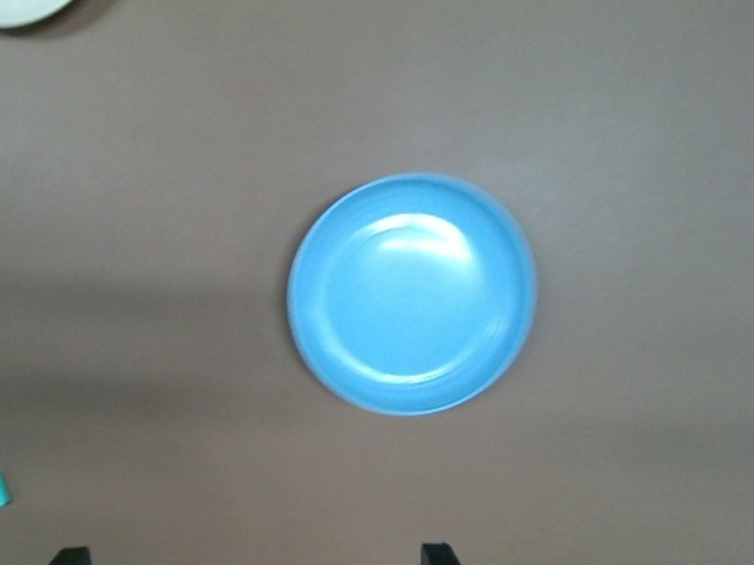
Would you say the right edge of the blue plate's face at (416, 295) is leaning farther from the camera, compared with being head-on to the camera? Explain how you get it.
Normal (right, down, forward): x=0.09, y=0.08, z=-0.99
Result: Yes

